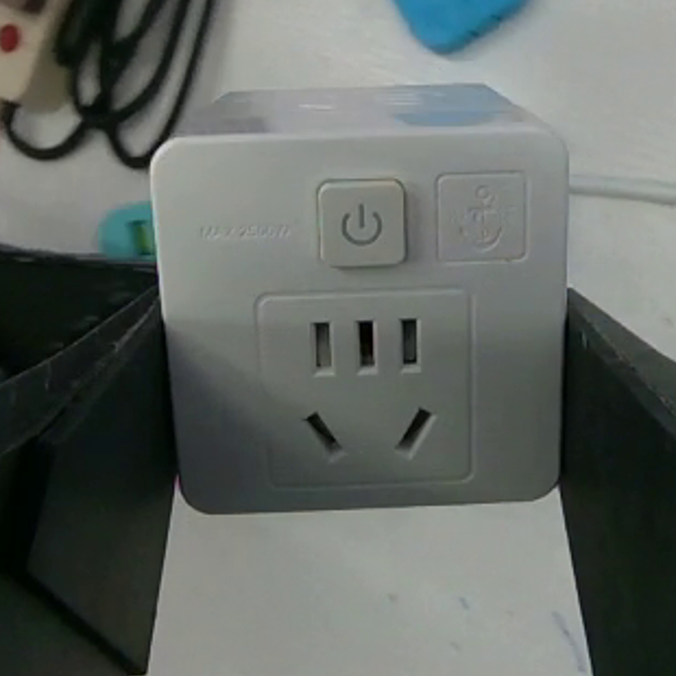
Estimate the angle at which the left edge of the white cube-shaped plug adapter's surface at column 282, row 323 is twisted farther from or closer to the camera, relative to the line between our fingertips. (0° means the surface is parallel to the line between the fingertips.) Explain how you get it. Normal (right, down, forward): (-0.02, 0.34, -0.94)
Line between the fingertips: (1.00, 0.00, -0.05)
Result: 2° closer to the camera
